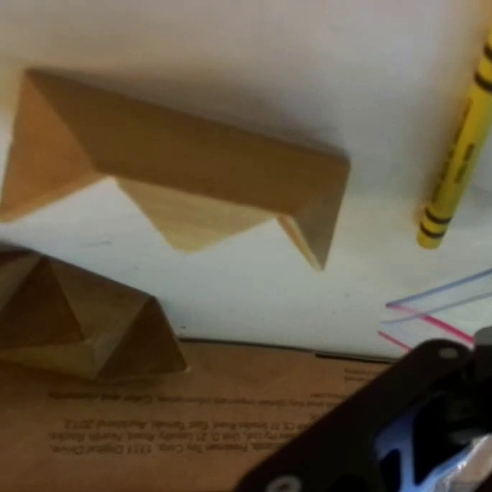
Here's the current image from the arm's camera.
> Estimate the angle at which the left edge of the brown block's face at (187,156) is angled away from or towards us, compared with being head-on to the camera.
16 degrees towards us
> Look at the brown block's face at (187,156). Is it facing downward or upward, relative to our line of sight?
upward
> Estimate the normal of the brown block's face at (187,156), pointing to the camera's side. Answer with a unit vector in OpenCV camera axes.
x=0.26, y=-0.51, z=-0.82
